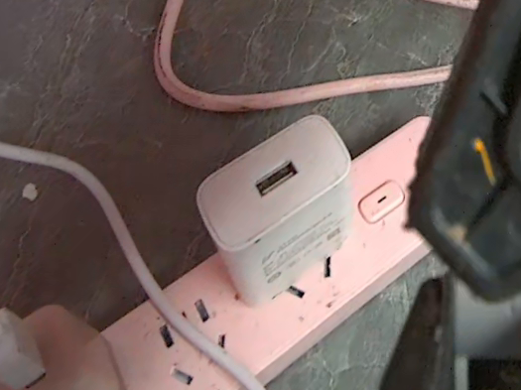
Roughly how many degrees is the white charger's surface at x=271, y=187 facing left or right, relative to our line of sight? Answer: Left by 6°.
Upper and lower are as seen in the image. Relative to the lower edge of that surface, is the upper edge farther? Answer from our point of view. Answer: Yes.
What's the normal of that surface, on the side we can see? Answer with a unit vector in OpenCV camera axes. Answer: [-0.10, -0.35, -0.93]
